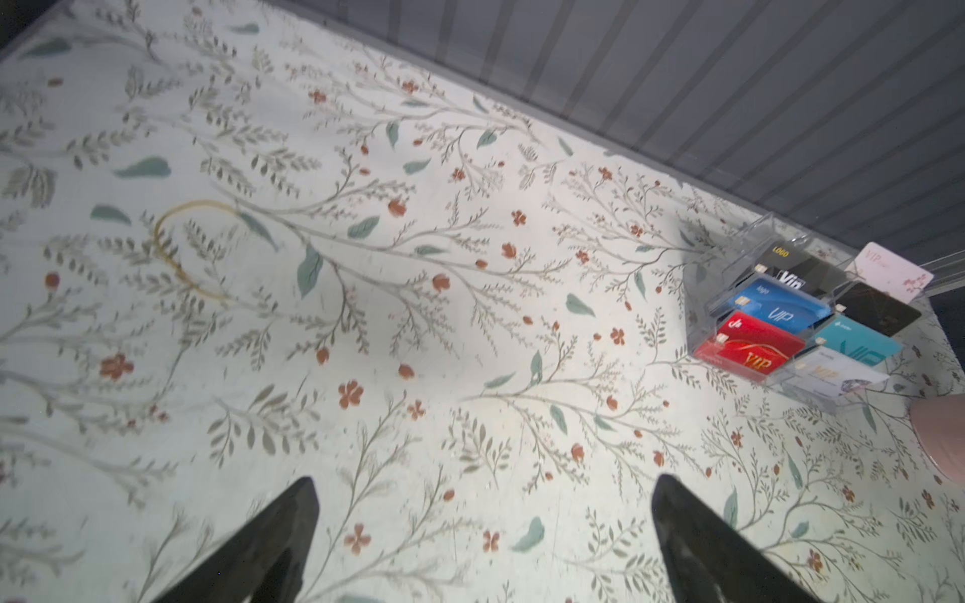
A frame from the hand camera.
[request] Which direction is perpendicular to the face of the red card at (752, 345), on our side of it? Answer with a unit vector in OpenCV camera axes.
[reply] x=-0.04, y=0.57, z=-0.82
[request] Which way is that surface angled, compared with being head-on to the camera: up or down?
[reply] Down.
